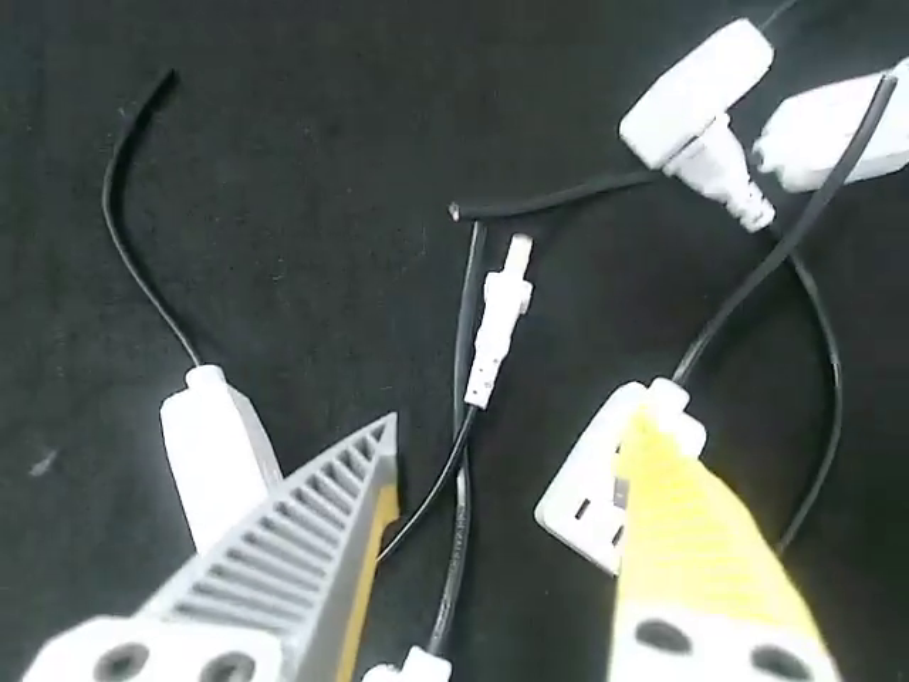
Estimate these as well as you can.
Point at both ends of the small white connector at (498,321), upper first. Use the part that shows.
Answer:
(523,234) and (474,406)
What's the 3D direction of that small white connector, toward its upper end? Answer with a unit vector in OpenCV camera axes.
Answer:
x=0.28, y=-0.96, z=0.03
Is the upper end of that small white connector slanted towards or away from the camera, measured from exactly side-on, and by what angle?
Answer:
away from the camera by 5°
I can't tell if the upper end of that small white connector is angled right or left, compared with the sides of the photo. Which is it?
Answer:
right
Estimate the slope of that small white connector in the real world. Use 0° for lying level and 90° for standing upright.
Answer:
16°
